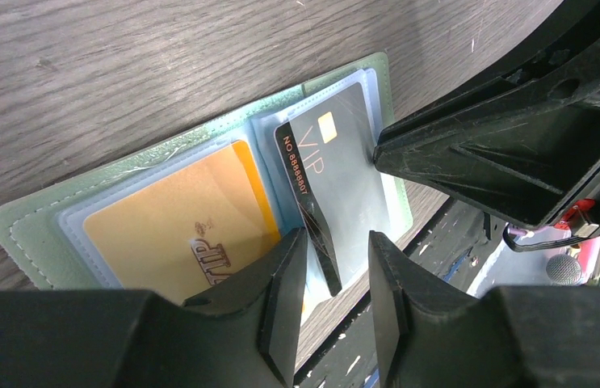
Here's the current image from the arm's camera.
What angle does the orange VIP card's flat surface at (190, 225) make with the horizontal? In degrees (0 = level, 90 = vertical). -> 4 degrees.
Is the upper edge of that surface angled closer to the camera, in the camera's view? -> Yes.
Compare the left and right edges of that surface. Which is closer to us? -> Left.
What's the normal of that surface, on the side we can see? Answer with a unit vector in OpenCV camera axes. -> [0.59, 0.20, -0.78]
